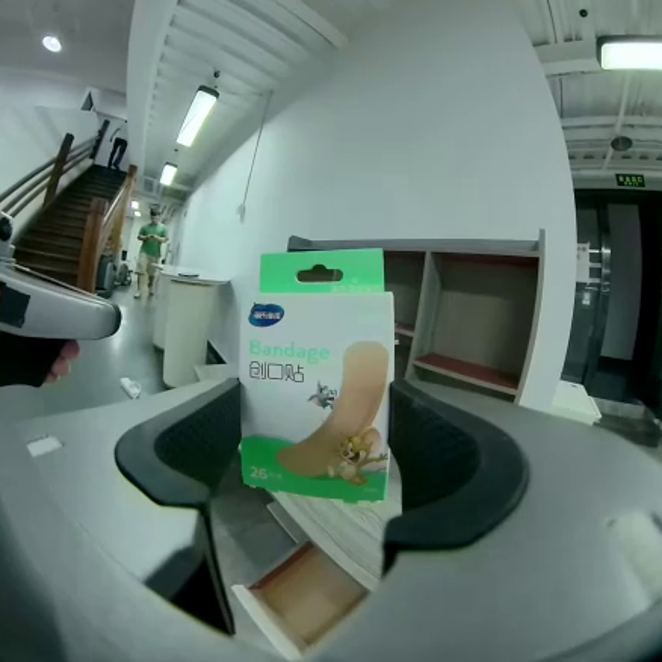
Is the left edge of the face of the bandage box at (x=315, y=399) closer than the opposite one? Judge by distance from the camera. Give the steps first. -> Normal (right, down, forward): x=-0.07, y=0.14, z=-0.99
Result: No.
